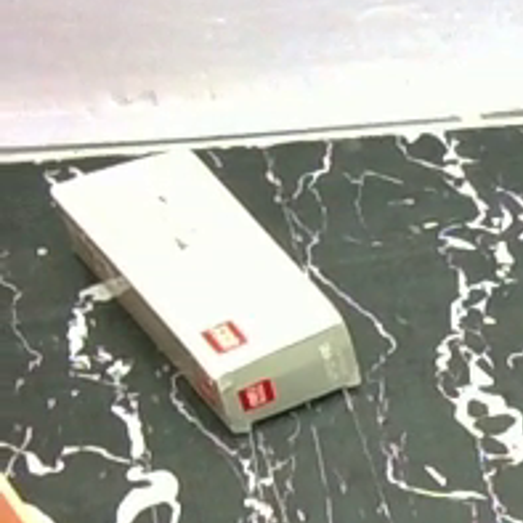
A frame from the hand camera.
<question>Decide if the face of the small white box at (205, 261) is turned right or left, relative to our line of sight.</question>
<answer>Left</answer>
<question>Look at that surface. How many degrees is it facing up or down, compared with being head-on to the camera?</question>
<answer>45 degrees up</answer>
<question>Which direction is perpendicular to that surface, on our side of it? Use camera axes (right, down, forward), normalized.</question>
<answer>(-0.09, -0.70, -0.71)</answer>
